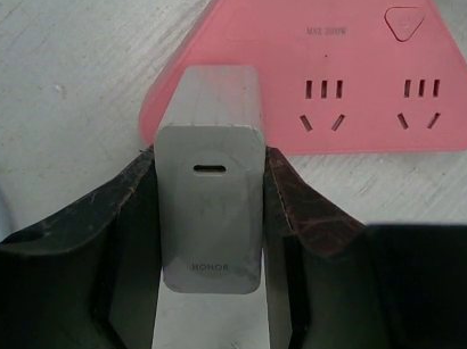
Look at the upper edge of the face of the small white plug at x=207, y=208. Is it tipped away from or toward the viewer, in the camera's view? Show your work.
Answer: Normal (right, down, forward): [-0.06, 0.44, -0.90]
Result: Toward the viewer
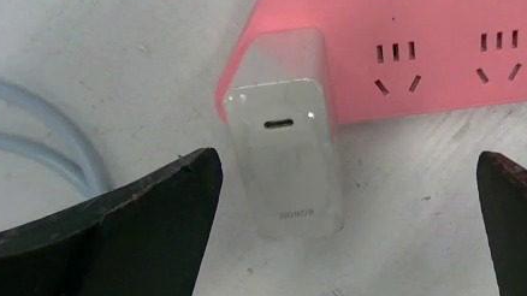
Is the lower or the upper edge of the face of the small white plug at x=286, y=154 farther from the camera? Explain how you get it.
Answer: Normal (right, down, forward): [-0.12, 0.43, -0.90]
Result: The lower edge
